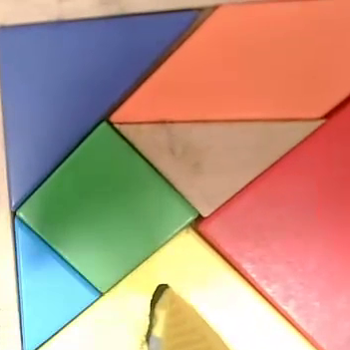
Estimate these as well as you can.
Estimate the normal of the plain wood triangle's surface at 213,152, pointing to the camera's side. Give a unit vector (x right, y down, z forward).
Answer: [0.11, 0.26, -0.96]
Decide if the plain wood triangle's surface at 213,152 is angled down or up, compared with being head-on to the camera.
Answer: down
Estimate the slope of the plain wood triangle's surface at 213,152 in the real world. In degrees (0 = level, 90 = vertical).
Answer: 0°
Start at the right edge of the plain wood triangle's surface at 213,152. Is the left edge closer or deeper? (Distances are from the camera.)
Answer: closer
